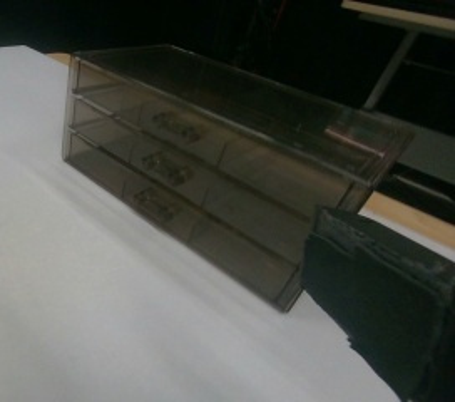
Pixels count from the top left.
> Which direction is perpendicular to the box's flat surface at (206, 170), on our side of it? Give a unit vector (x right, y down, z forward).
(-0.45, 0.31, -0.84)
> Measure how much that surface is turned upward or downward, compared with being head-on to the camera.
Downward by 16°.
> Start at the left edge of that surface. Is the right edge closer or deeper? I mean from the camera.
Closer.
